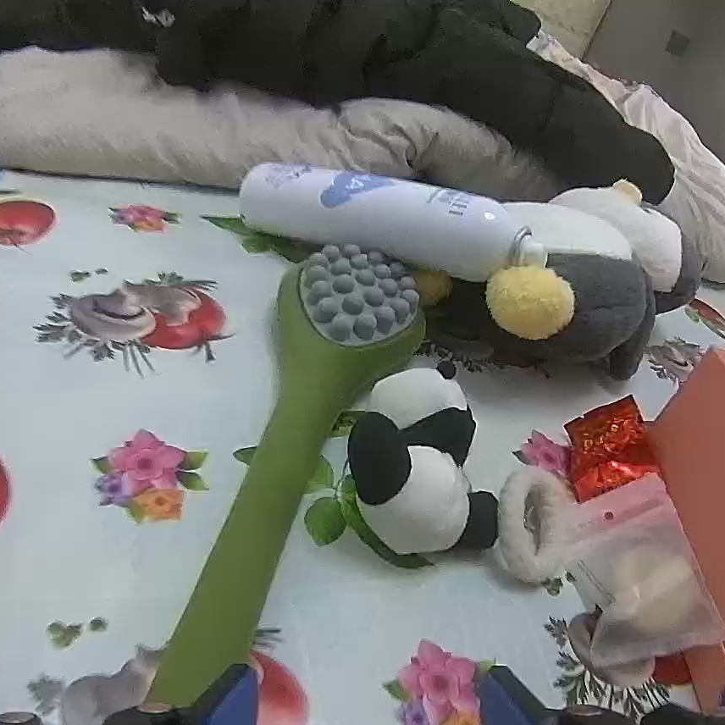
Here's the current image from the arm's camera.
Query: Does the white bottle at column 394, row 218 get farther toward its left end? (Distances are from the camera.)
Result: Yep.
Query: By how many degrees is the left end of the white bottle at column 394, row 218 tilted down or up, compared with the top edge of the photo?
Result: Up by 12 degrees.
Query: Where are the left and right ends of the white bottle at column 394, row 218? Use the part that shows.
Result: column 239, row 191 and column 546, row 258
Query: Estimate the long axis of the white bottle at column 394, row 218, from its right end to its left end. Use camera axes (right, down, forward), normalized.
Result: x=-0.86, y=-0.29, z=0.42
